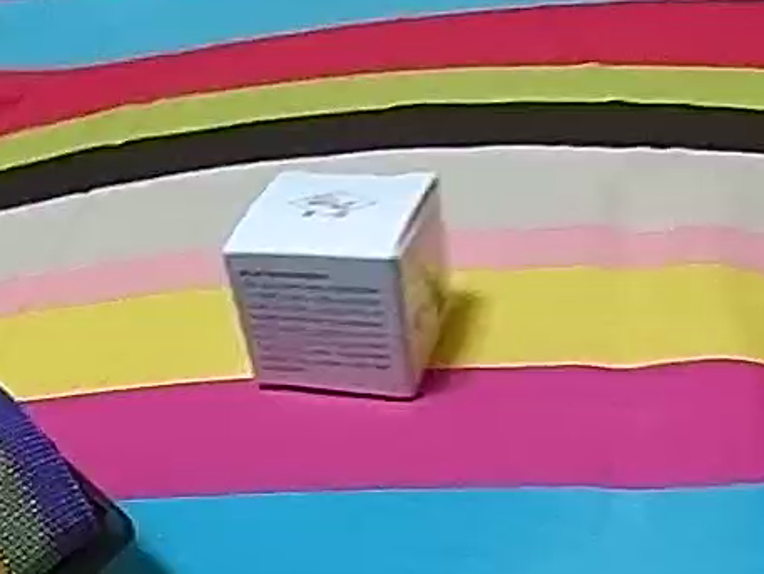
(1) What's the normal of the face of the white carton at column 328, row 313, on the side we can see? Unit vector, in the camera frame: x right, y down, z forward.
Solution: x=-0.28, y=0.52, z=-0.81
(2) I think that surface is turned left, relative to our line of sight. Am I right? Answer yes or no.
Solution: yes
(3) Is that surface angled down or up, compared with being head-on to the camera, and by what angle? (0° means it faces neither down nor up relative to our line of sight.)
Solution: 35° down
